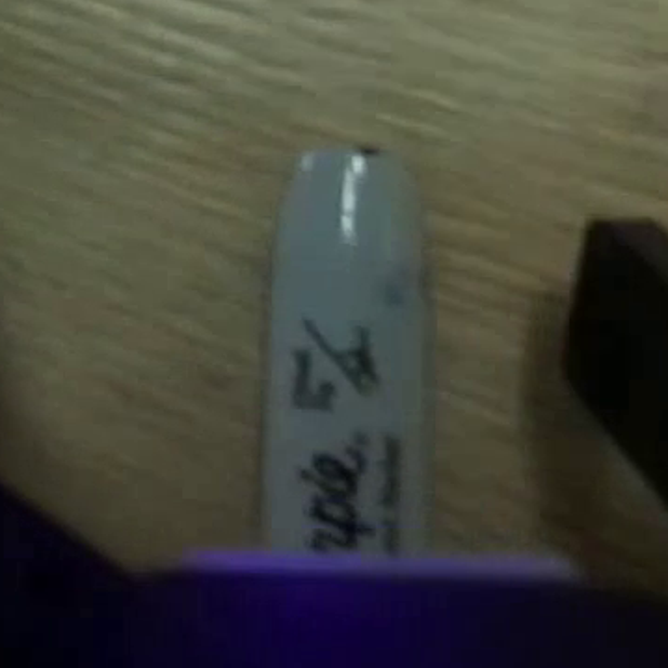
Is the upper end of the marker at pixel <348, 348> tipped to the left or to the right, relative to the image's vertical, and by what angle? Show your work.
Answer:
Ends: upper <356, 147>; lower <340, 557>
Result: Right by 2°
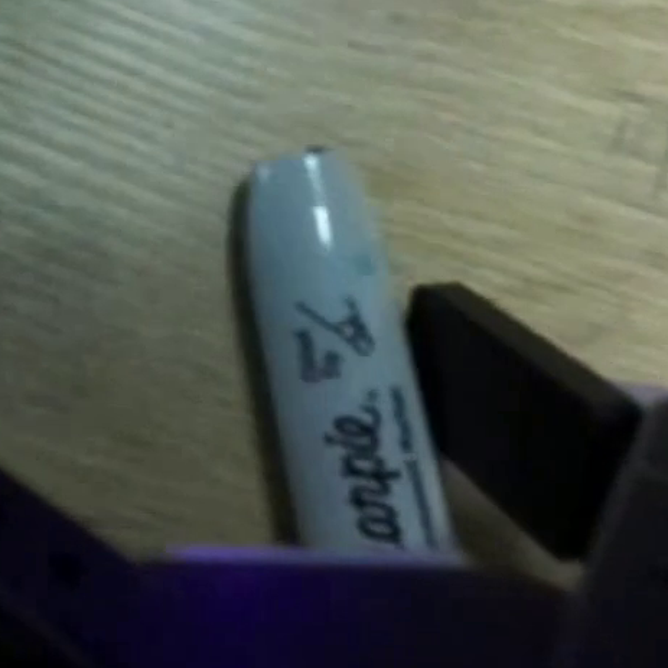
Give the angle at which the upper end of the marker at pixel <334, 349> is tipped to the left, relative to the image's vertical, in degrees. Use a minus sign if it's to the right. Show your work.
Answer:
Ends: upper <290, 152>; lower <381, 559>
Result: 13
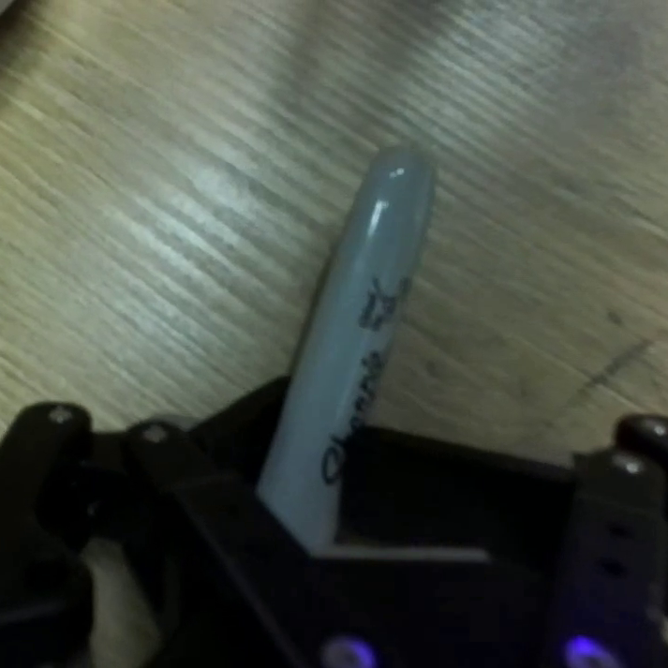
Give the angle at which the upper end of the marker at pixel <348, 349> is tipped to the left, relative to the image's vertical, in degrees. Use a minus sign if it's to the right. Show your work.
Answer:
Ends: upper <416, 150>; lower <282, 541>
Result: -19
